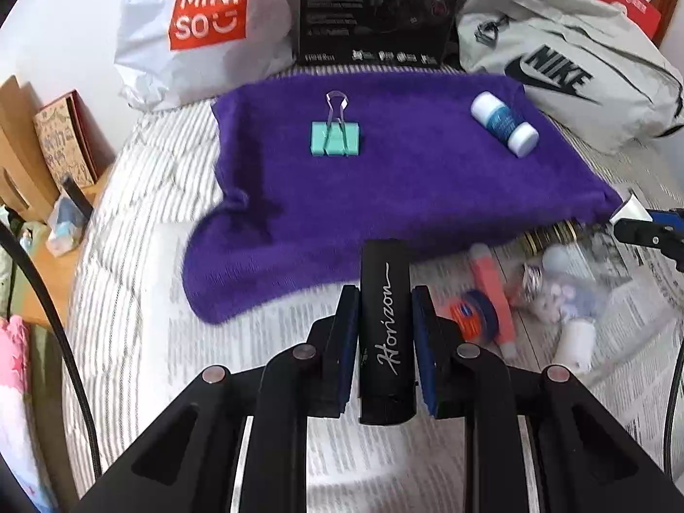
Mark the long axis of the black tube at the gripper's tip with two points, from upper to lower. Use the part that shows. (382, 239) and (390, 425)
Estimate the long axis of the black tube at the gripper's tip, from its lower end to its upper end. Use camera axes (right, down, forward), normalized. x=0.04, y=-0.87, z=0.49
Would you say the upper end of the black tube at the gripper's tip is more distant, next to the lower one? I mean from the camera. yes
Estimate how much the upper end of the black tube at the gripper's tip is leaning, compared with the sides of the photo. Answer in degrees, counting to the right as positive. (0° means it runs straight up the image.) -3
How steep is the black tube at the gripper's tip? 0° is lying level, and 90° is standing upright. 0°
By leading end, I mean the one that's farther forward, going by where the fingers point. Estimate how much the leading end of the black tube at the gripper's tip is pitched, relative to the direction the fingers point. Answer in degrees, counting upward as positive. 38
